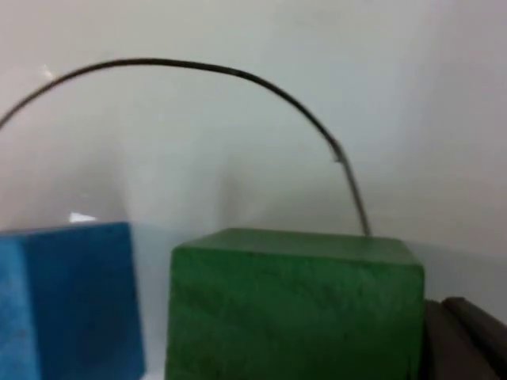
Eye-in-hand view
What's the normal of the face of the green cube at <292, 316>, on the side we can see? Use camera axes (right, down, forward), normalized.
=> x=-0.14, y=-0.05, z=-0.99
